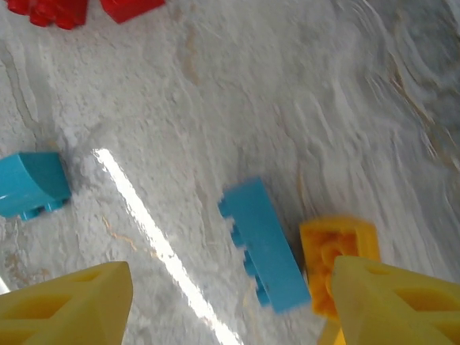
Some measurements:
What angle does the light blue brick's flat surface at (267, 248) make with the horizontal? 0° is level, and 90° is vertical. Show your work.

Normal (right, down, forward): x=-0.08, y=0.07, z=-0.99
Up: x=-0.07, y=0.07, z=-1.00
Result: 1 degree

